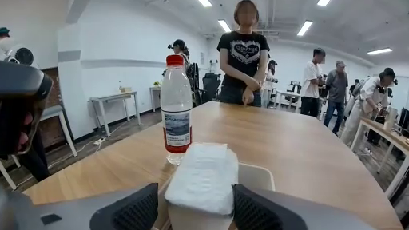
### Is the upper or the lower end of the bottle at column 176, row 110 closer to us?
upper

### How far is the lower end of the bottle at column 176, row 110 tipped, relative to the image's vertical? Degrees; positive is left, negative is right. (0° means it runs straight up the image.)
-2

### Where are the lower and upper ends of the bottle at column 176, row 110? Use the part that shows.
column 179, row 164 and column 175, row 54

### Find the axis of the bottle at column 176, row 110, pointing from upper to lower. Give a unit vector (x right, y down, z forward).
x=-0.01, y=0.99, z=0.16

